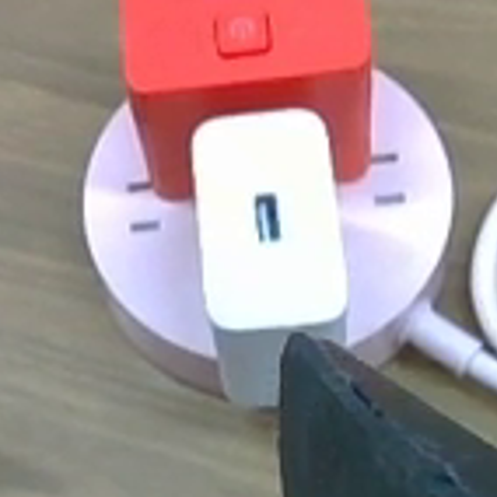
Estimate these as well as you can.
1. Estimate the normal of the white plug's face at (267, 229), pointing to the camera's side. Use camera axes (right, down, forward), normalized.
[-0.05, -0.41, -0.91]
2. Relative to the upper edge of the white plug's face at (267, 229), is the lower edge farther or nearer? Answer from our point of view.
Nearer.
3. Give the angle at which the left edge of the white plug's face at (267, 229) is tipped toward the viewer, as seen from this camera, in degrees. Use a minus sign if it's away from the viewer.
-2
